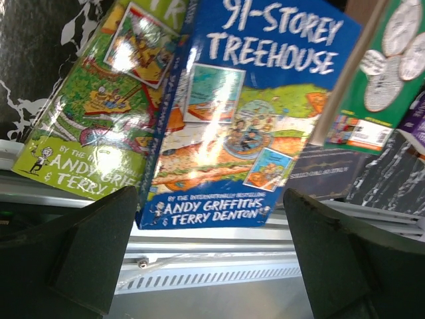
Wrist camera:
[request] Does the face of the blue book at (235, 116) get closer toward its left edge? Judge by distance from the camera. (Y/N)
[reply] Y
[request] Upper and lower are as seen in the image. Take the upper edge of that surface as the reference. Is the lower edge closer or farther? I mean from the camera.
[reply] farther
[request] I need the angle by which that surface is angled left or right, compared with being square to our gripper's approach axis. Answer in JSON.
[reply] {"direction": "right", "degrees": 24}
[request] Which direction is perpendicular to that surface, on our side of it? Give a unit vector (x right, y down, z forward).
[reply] x=0.39, y=0.47, z=-0.79
